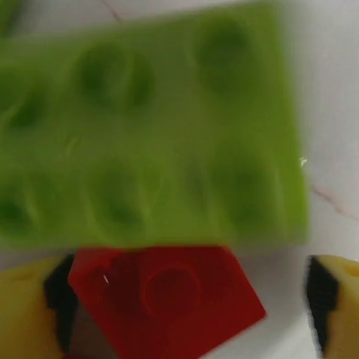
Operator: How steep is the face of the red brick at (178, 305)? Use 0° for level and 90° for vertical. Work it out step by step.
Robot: Normal (right, down, forward): (0.10, 0.13, -0.99)
Up: (0.14, 0.21, -0.97)
Result: 5 deg
